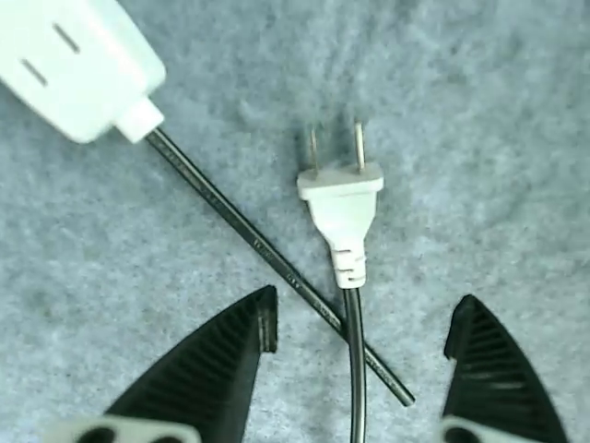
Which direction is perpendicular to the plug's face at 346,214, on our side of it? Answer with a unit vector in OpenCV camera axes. x=0.01, y=0.50, z=-0.86
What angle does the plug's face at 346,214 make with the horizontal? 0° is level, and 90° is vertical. 6 degrees.
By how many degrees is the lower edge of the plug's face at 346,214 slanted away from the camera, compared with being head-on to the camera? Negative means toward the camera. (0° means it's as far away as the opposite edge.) 30
